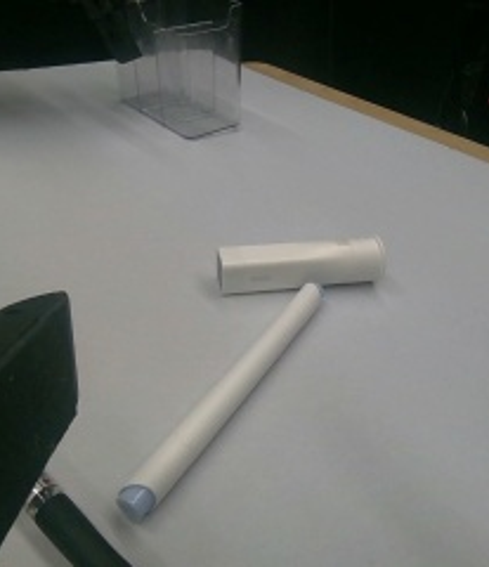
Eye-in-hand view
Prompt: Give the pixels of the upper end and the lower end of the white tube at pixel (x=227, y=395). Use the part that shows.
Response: (x=320, y=287) and (x=126, y=513)

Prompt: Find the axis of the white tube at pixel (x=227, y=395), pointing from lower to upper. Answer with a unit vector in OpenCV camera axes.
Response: (0.50, -0.46, 0.73)

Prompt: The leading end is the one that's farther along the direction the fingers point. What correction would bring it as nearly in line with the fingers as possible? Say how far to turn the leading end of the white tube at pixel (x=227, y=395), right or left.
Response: turn it 32° left

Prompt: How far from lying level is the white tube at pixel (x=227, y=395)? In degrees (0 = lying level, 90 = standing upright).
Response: 1°

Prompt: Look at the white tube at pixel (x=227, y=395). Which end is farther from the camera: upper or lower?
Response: upper

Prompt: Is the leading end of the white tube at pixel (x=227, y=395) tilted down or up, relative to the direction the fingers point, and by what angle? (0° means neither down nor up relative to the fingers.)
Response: 16° up

